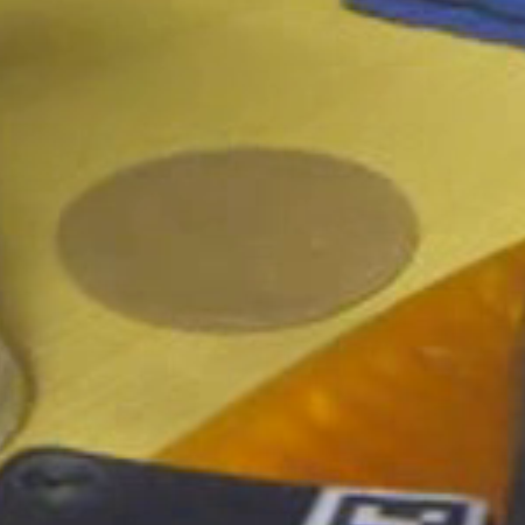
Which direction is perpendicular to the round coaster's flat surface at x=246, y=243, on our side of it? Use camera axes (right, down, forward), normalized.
(-0.17, -0.75, -0.64)
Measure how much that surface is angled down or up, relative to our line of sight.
Up by 51 degrees
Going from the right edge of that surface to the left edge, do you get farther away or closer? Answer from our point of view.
Farther away
